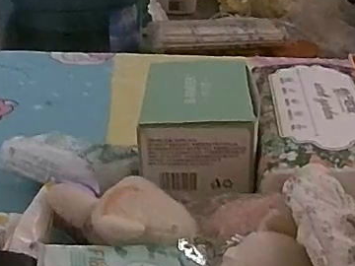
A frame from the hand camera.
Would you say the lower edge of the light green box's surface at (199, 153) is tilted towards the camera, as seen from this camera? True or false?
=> false
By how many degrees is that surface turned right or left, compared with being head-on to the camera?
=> left by 1°
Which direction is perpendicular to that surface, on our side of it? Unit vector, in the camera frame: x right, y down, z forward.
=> (-0.05, 0.43, -0.90)
